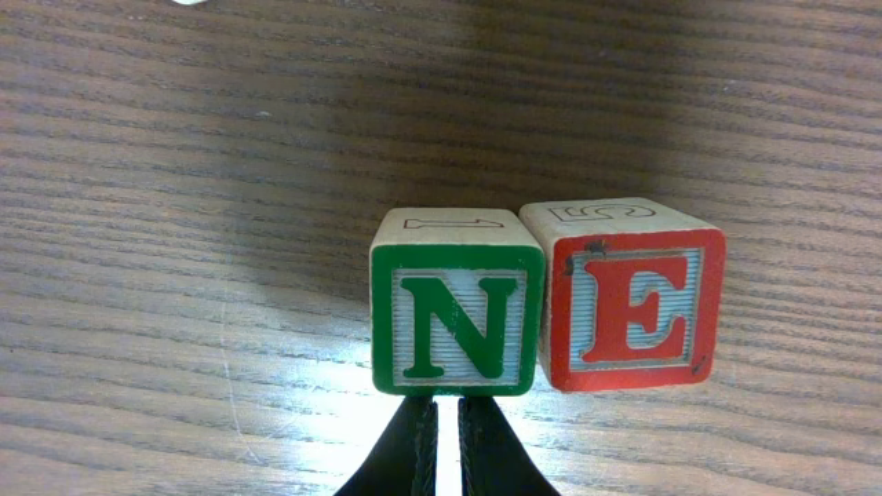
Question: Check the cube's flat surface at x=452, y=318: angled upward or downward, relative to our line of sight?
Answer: down

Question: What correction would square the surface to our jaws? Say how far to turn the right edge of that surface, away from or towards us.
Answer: turn it 1 deg towards us

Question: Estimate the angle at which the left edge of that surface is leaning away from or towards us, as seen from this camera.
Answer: 2 deg towards

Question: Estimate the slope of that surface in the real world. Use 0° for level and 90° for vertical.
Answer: 3 deg

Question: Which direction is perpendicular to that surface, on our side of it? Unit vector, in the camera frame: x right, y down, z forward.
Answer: (0.01, 0.23, -0.97)

